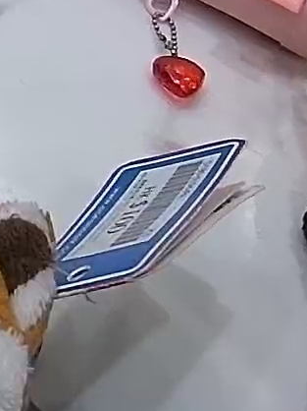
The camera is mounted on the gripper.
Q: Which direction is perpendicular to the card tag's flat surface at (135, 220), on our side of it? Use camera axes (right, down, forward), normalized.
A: (-0.23, -0.75, -0.62)
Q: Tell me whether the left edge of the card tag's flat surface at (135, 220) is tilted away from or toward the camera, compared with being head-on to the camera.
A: away
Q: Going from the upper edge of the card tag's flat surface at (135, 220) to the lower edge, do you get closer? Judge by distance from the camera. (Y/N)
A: Y
